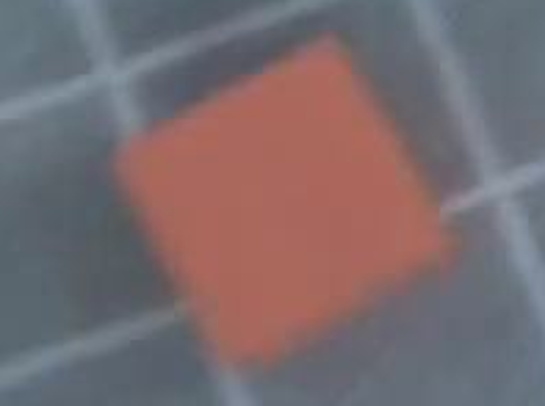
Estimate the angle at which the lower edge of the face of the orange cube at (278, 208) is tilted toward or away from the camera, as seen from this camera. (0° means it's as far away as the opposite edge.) toward by 5°
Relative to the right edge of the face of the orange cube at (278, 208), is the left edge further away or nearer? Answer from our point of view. further away
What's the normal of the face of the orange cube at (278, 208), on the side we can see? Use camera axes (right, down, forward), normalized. x=-0.16, y=-0.09, z=-0.98
